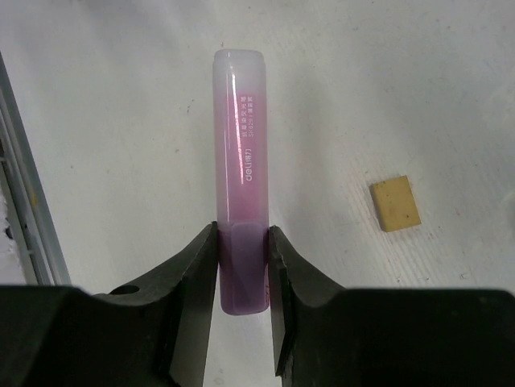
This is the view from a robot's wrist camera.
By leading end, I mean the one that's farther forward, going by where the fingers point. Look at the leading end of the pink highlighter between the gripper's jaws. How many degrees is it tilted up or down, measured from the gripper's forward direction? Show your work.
Ends: upper (237, 49); lower (246, 315)
Axis, lower to upper (right, down, forward): x=-0.03, y=-1.00, z=0.00
Fingers: x=0.01, y=-0.77, z=0.64
Result: Up by 40°.
